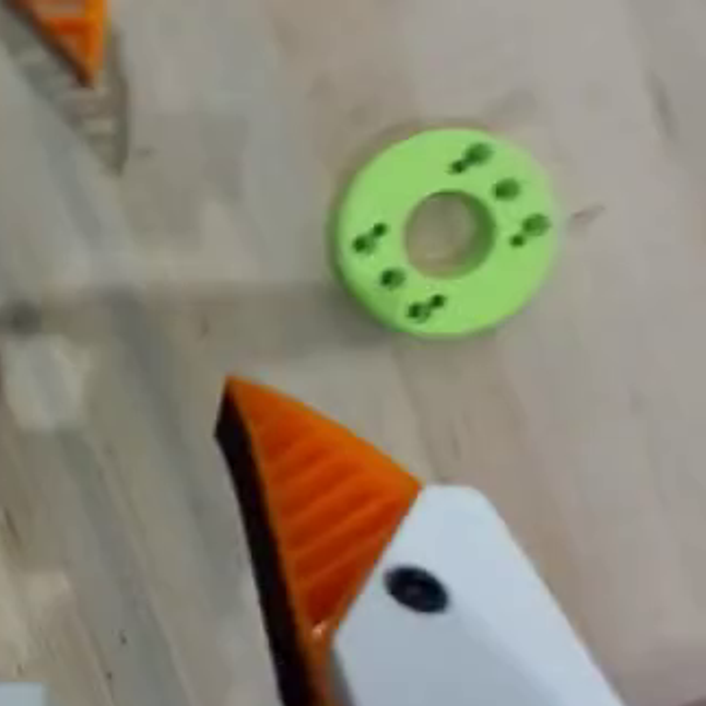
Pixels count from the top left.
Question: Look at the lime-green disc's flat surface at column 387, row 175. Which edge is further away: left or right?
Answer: Right.

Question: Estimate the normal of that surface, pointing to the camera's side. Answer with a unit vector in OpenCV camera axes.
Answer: [0.27, 0.07, -0.96]

